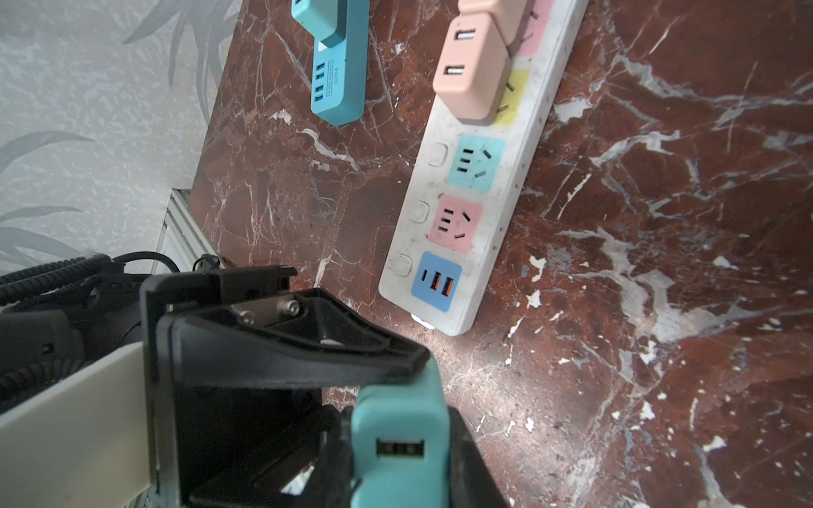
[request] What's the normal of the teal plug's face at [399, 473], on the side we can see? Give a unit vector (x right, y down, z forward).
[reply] (-0.01, 0.04, -1.00)
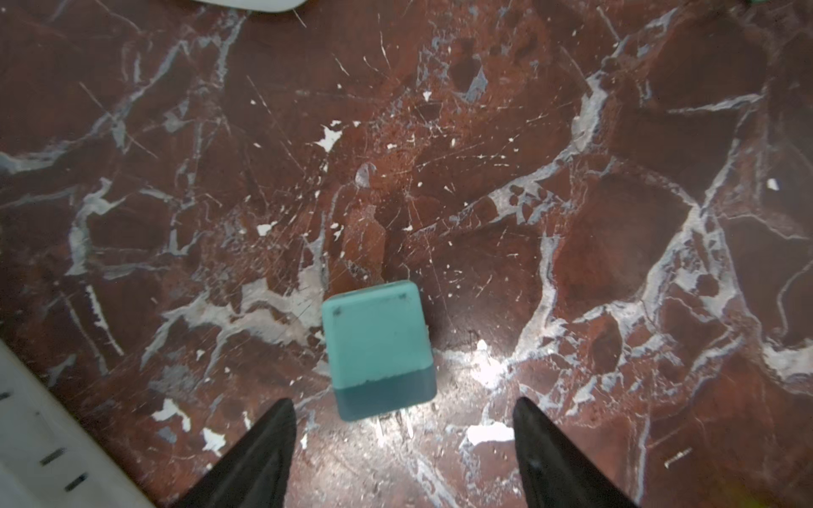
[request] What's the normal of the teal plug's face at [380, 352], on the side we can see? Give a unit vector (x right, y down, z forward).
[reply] (0.12, -0.03, -0.99)
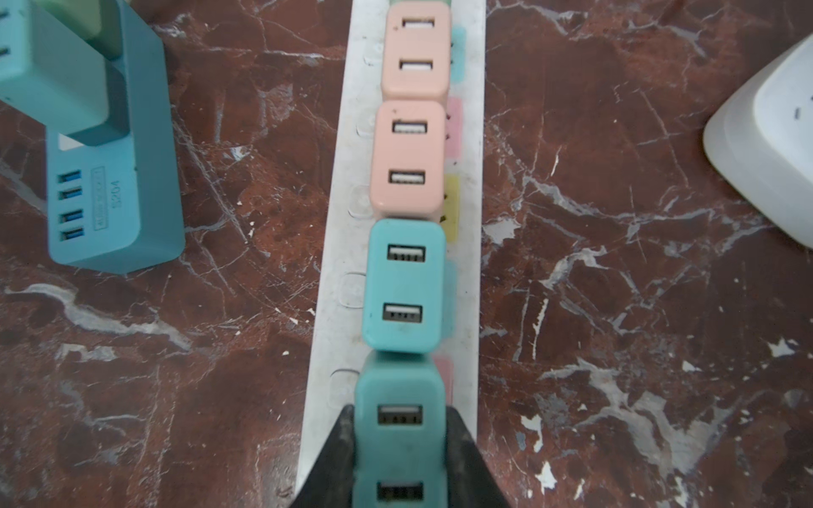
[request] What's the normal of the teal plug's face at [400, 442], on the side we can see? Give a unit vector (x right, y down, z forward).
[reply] (0.02, -0.22, -0.98)
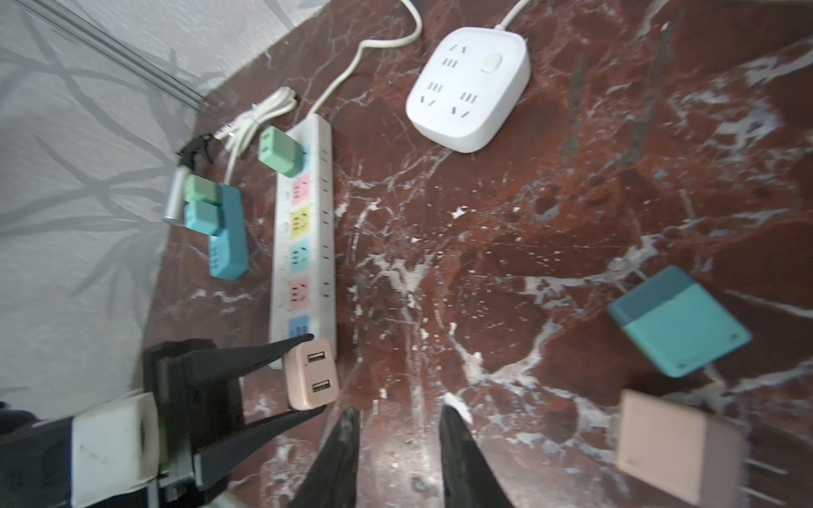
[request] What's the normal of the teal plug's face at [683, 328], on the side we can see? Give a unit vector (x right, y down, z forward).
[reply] (-0.49, -0.20, -0.85)
